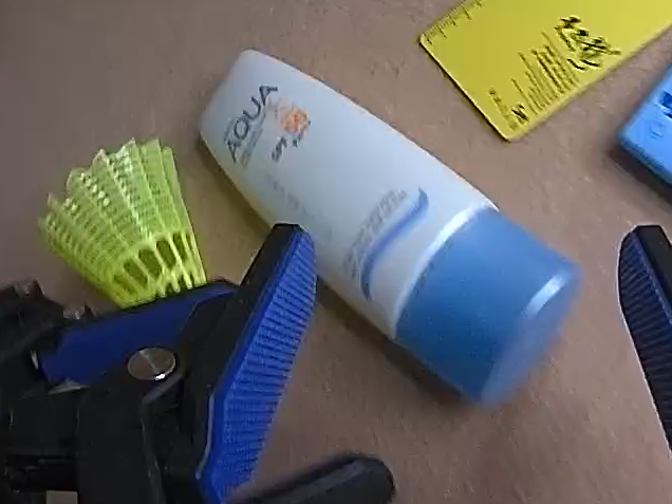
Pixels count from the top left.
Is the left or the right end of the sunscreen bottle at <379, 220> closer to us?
Right.
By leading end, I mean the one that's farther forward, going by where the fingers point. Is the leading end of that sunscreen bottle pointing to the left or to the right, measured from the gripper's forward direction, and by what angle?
Left by 48°.
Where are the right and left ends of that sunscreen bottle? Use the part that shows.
<543, 360> and <223, 71>
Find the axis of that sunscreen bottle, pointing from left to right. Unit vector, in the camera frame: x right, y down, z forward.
[0.60, 0.61, -0.51]
